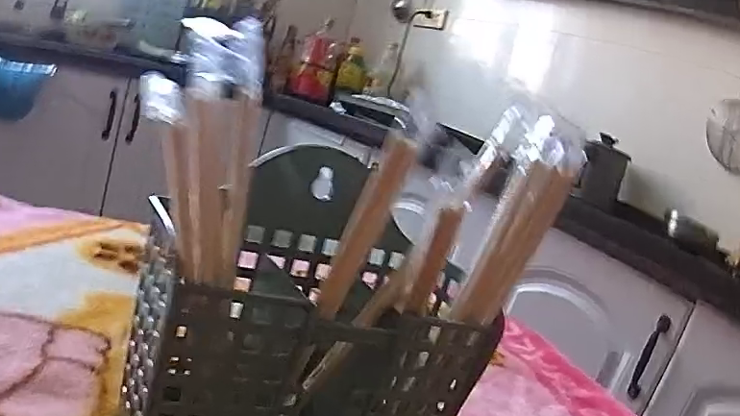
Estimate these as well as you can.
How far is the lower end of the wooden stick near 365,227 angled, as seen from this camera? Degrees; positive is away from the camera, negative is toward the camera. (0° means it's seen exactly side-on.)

31

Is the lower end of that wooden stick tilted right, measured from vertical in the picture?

no

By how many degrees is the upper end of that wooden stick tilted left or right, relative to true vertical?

6° right

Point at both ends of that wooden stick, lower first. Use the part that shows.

322,316 and 405,137

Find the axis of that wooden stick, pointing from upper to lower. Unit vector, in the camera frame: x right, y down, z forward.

x=-0.37, y=0.80, z=0.47

